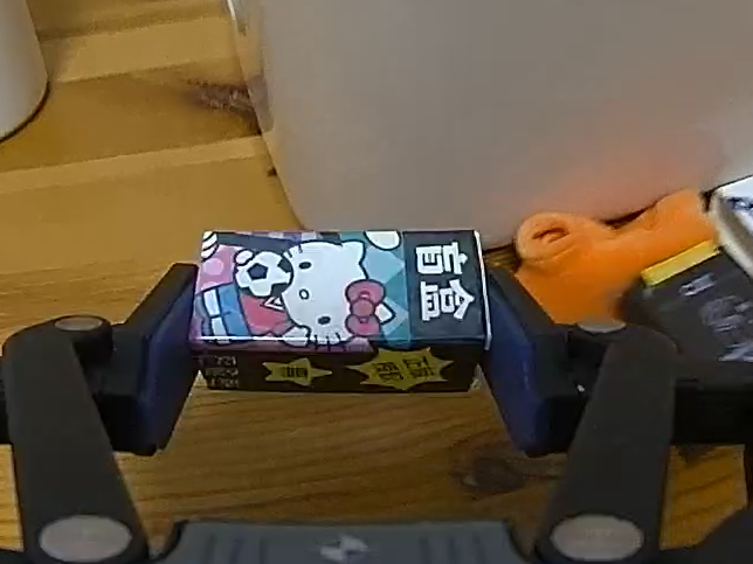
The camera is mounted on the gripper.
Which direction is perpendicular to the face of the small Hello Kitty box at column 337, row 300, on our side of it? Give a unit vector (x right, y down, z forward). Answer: (0.06, -0.50, -0.86)
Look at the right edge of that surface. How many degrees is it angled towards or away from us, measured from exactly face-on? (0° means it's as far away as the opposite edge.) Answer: away from us by 2 degrees
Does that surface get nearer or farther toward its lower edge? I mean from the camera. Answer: nearer
